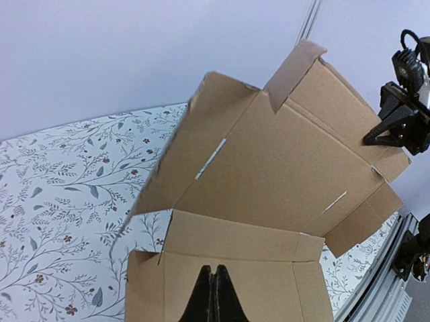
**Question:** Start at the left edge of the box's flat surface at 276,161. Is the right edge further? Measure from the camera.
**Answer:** Yes

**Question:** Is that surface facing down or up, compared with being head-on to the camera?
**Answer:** Down

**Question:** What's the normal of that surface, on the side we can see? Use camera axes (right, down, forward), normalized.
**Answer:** x=0.20, y=0.61, z=-0.77

